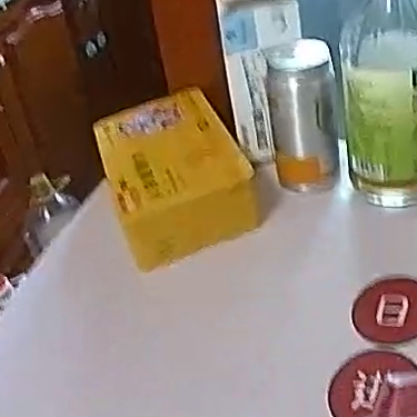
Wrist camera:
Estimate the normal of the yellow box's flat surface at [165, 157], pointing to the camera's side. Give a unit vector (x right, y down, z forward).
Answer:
[-0.20, -0.80, -0.56]
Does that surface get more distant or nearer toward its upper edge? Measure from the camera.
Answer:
more distant
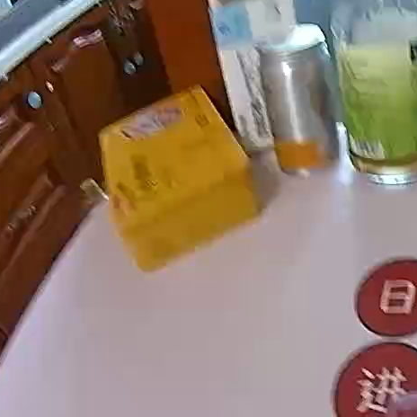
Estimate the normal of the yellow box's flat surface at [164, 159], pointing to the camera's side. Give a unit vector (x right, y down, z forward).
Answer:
[-0.30, -0.76, -0.57]
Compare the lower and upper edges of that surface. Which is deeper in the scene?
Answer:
upper
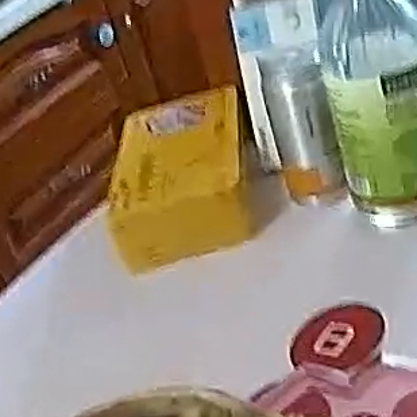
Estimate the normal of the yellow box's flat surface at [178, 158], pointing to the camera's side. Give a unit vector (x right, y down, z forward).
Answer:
[-0.30, -0.81, -0.51]
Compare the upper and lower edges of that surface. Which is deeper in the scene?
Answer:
upper
